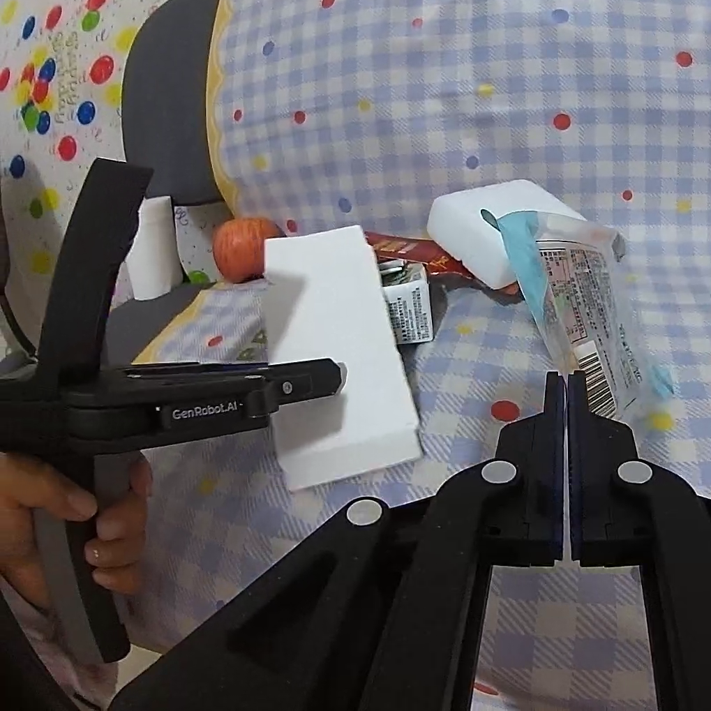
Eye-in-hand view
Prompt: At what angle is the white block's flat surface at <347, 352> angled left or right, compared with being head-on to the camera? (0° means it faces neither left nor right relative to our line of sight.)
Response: left by 16 deg

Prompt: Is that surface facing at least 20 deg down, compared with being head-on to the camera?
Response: no

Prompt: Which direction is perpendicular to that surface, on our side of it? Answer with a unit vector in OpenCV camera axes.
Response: [-0.22, -0.45, -0.86]

